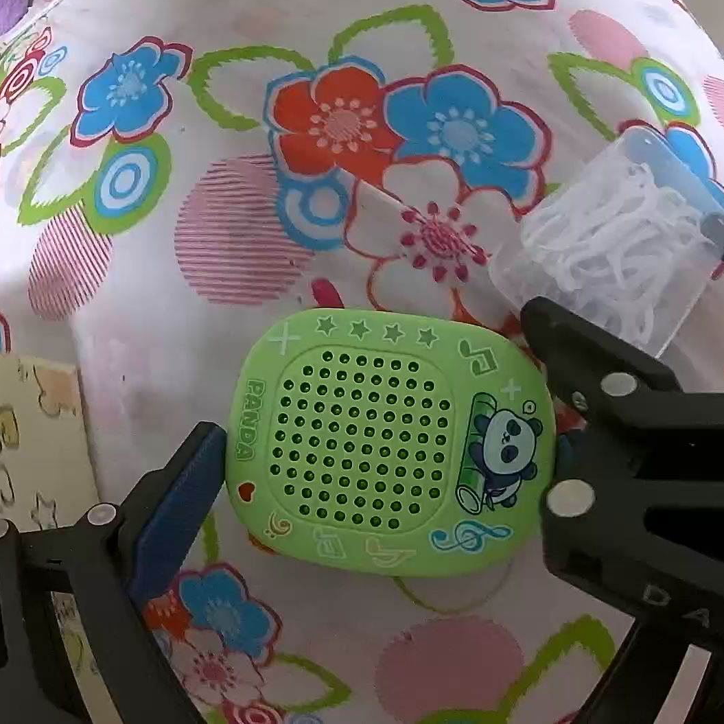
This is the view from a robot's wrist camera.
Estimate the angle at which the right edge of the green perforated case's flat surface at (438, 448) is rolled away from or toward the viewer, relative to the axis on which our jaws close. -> 2° toward
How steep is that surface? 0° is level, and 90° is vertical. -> 6°
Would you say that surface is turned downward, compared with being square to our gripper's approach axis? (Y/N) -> N
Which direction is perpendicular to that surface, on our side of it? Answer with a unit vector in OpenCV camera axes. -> [-0.07, -0.21, -0.98]
